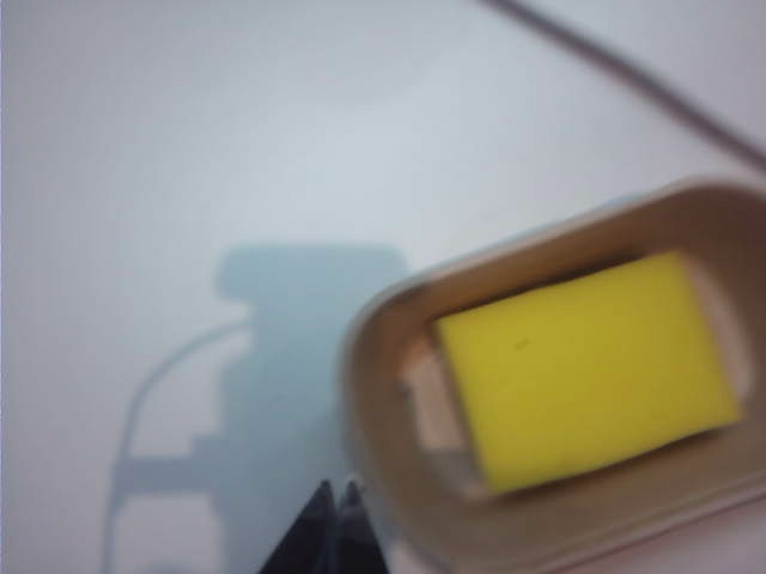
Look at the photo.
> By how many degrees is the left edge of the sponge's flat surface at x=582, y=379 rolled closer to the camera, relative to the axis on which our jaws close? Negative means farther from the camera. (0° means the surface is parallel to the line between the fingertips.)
2
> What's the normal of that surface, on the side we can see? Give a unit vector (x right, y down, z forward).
(-0.05, -0.13, -0.99)
